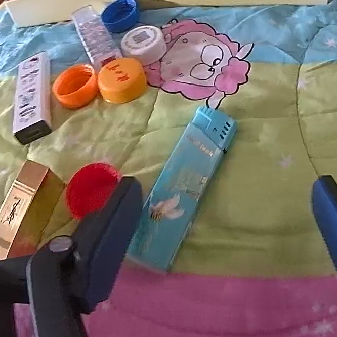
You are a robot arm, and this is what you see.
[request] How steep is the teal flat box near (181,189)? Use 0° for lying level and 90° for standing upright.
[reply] 1°
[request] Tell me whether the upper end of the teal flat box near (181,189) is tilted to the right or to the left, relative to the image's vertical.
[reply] right
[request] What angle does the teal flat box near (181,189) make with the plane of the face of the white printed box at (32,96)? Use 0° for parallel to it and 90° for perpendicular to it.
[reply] 0°
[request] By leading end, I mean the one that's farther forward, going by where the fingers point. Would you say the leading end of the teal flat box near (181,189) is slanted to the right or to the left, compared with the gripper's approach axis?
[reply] right
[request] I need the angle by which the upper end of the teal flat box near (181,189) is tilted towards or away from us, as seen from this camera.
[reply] away by 20°
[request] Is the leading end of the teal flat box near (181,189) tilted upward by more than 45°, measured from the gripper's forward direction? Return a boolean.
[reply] false
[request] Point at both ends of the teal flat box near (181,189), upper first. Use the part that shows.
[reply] (217,109) and (145,268)
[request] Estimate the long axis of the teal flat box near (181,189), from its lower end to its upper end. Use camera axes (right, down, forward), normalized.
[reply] x=0.42, y=-0.84, z=0.35
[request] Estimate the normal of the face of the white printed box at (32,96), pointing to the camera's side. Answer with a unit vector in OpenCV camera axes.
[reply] x=-0.25, y=-0.47, z=-0.84
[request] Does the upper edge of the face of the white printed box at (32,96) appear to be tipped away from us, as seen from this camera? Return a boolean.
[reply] true
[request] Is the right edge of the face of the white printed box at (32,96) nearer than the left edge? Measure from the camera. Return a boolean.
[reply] true
